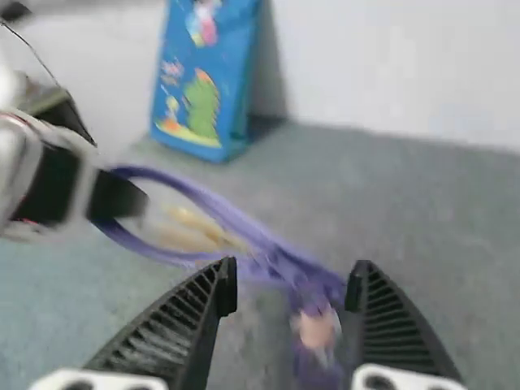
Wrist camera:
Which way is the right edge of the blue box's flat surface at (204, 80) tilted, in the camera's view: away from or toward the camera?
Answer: Toward the camera
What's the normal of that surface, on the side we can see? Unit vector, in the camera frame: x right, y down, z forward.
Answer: [-0.62, 0.06, -0.78]
